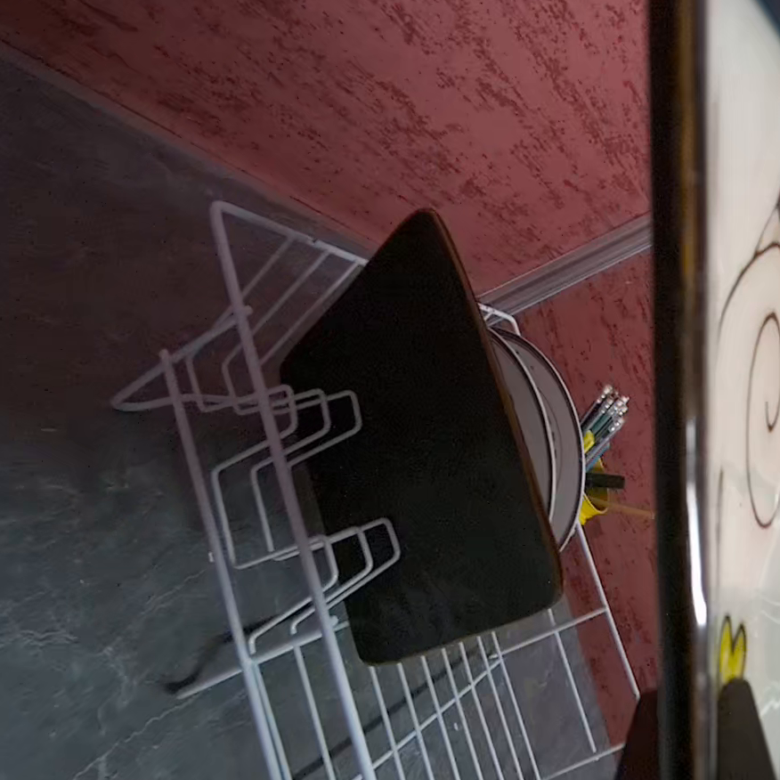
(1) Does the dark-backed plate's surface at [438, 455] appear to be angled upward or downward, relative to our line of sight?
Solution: Downward
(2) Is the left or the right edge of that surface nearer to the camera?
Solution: The right edge
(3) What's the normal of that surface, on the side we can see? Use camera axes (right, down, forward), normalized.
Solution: [-0.85, 0.15, -0.50]
